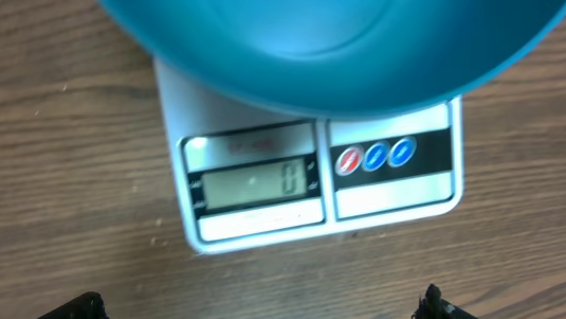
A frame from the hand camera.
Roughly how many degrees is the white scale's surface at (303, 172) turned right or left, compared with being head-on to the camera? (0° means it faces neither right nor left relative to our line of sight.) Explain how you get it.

Normal (right, down, forward): (0.13, 0.09, -0.99)
Result: 11 deg right

